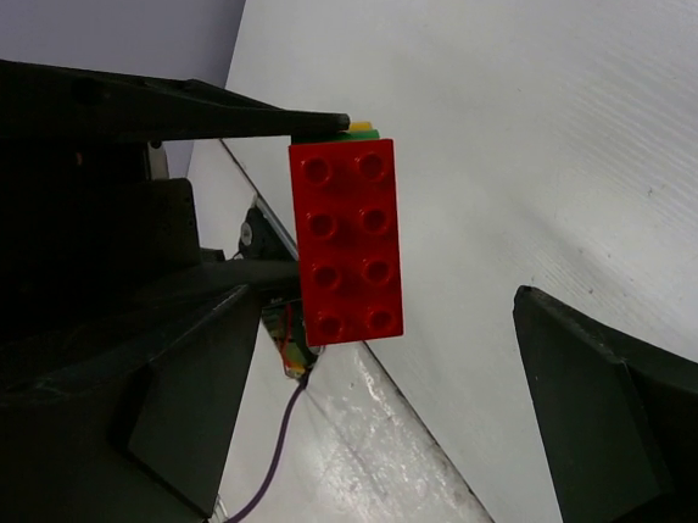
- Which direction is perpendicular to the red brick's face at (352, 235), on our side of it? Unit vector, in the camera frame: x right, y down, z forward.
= [0.00, 0.27, -0.96]
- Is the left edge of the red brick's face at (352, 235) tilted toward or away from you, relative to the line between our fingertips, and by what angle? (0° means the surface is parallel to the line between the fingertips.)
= toward me by 5 degrees
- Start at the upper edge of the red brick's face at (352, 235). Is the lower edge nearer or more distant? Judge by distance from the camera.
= more distant
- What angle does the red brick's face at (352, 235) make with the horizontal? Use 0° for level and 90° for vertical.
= 52 degrees
